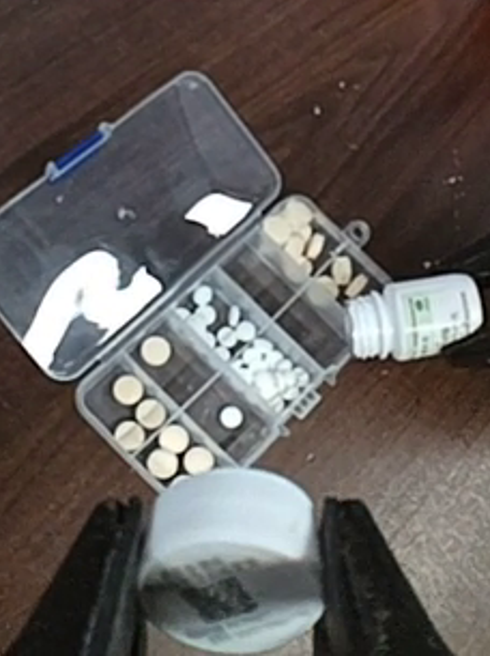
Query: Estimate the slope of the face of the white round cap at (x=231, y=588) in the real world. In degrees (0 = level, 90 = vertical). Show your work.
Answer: Normal (right, down, forward): x=-0.02, y=0.52, z=-0.85
Up: x=0.22, y=-0.25, z=-0.94
Result: 48 degrees
